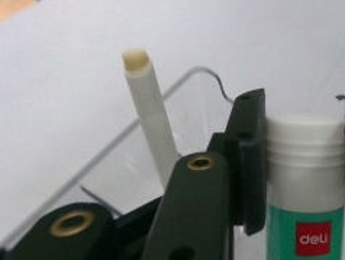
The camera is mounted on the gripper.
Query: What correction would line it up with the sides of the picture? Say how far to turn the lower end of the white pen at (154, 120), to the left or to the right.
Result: turn it left by 16°
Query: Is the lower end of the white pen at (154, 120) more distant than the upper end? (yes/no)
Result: yes
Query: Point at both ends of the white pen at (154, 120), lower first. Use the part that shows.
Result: (173, 185) and (135, 50)
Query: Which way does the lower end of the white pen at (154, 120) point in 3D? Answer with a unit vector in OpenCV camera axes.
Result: x=0.20, y=0.87, z=0.45
